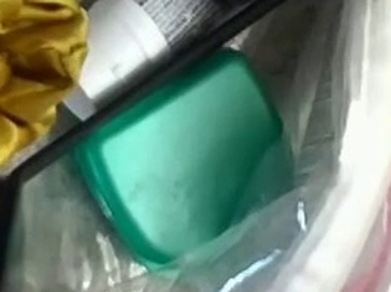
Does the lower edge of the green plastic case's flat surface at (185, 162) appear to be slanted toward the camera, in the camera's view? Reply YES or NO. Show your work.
Normal (right, down, forward): (0.35, 0.18, -0.92)
Result: NO
